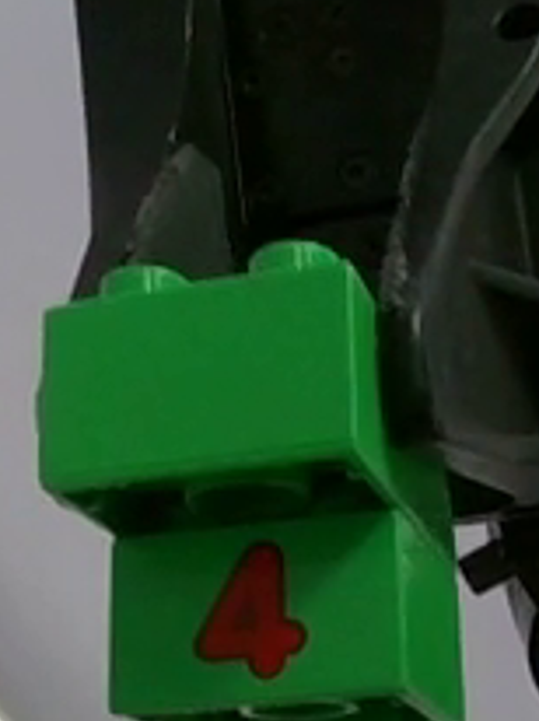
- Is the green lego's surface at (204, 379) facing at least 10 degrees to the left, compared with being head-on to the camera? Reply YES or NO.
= YES
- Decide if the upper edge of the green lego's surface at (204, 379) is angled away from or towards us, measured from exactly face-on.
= away
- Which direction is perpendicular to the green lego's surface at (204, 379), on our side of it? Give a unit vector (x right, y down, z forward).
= x=-0.31, y=-0.29, z=-0.90
